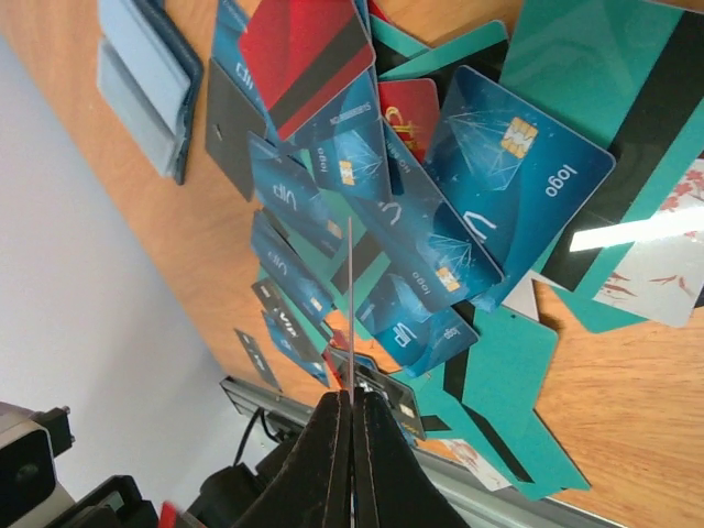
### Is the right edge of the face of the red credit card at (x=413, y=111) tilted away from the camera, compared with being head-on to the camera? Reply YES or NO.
NO

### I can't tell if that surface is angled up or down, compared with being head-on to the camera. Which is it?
down

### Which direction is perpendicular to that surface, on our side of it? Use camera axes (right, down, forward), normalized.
(-0.71, 0.49, -0.50)

